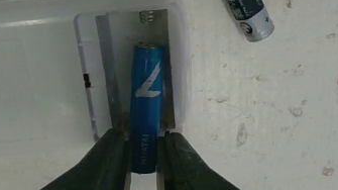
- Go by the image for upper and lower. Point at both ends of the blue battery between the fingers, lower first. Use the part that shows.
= (141, 172) and (150, 44)
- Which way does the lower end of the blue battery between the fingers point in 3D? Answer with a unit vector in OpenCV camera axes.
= [-0.08, 0.95, 0.32]
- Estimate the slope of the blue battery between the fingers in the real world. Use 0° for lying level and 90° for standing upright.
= 13 degrees
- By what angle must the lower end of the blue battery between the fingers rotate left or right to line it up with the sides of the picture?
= Turn it right by 4 degrees
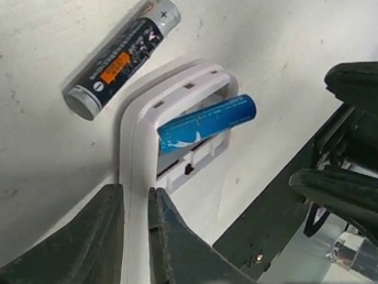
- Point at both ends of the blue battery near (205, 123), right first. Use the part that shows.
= (254, 103) and (156, 142)
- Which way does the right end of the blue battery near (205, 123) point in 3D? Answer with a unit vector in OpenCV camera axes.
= [0.77, -0.32, 0.55]
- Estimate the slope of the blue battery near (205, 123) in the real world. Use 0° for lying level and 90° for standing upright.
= 16 degrees
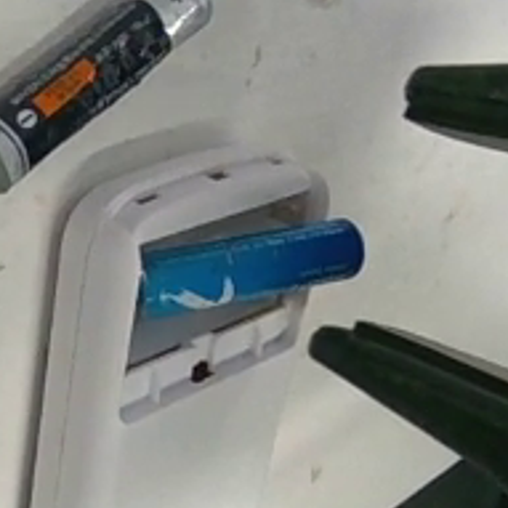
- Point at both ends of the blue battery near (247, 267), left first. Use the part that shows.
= (135, 290) and (363, 244)
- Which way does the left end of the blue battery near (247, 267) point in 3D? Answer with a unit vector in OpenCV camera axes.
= [-0.79, 0.15, -0.60]
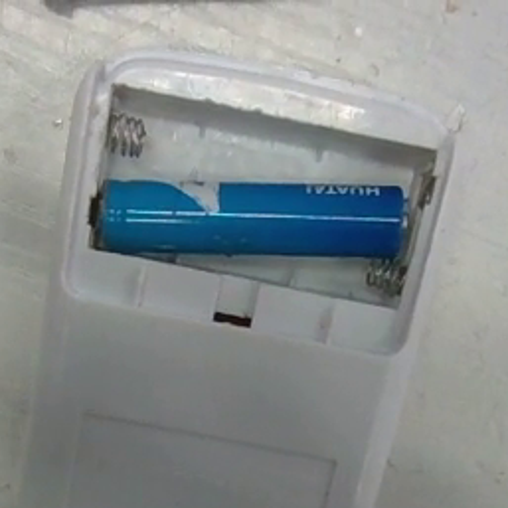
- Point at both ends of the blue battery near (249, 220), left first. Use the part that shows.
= (95, 215) and (406, 225)
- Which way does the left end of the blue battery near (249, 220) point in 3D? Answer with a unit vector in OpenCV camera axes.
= [-1.00, -0.04, -0.06]
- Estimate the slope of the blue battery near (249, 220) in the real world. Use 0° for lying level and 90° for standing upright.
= 2 degrees
